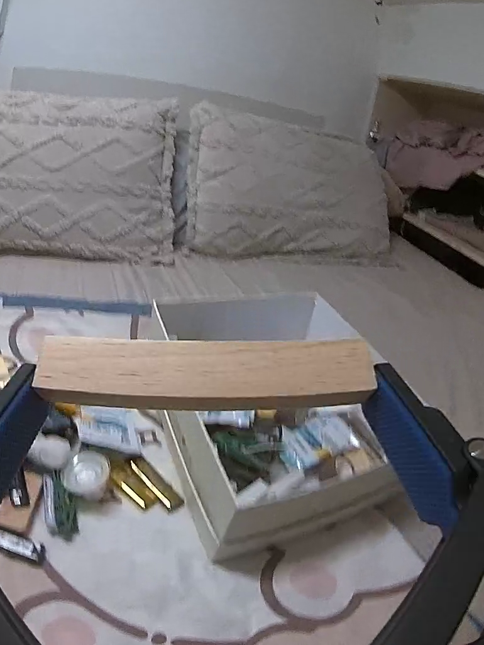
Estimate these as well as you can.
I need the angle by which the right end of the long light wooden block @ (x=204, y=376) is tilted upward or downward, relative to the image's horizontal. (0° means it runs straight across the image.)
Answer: 0 degrees
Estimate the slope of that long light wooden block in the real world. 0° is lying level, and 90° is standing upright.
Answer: 8 degrees
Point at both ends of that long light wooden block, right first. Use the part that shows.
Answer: (x=373, y=369) and (x=34, y=368)
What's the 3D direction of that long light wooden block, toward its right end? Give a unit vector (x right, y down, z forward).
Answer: x=0.99, y=-0.01, z=0.10
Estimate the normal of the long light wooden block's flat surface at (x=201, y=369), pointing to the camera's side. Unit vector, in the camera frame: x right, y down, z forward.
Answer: x=0.09, y=-0.48, z=-0.87
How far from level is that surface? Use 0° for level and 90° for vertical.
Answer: 29 degrees
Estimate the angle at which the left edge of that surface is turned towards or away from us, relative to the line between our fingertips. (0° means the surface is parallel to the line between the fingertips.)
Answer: away by 1 degree
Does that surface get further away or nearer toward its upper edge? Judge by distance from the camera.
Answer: further away
